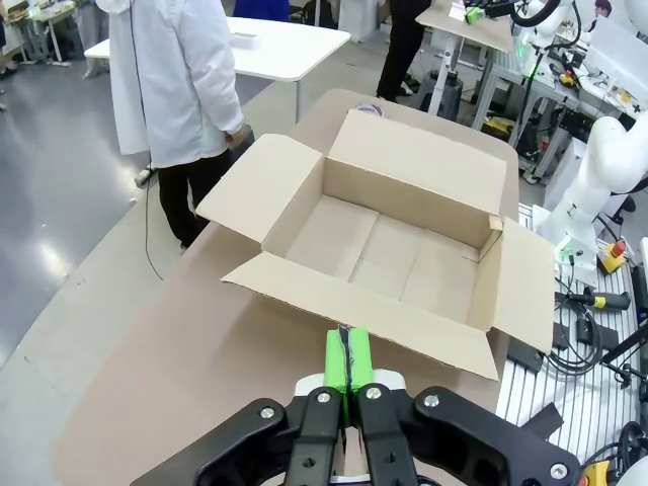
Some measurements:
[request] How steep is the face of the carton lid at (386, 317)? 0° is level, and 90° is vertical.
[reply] 32°.
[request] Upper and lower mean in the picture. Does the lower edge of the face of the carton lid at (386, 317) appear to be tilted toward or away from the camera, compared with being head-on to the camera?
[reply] Toward.
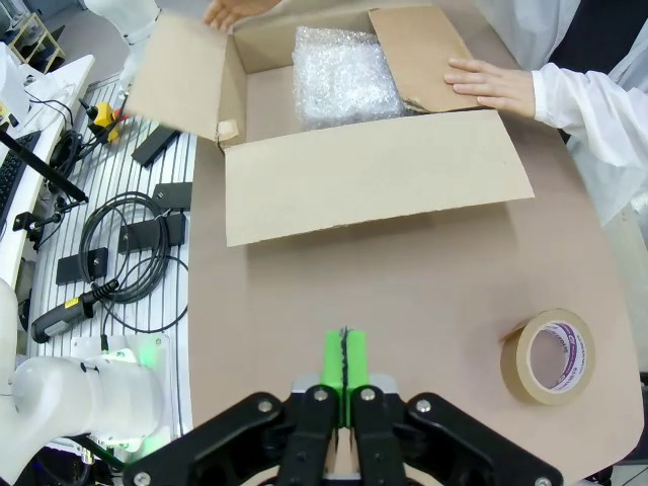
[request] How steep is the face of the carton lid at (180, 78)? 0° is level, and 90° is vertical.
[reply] 45°.
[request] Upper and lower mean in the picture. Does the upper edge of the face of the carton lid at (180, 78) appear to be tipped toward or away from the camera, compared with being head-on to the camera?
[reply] Away.
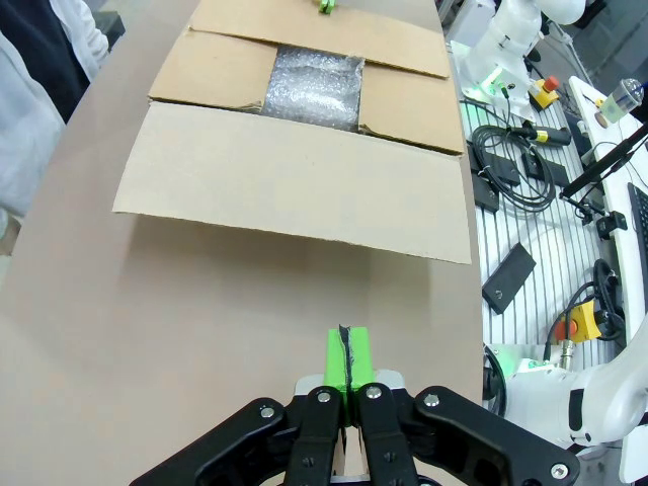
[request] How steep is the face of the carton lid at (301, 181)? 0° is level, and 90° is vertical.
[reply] 1°.
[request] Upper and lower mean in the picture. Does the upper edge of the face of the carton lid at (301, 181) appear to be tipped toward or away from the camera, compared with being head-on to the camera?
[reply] Away.
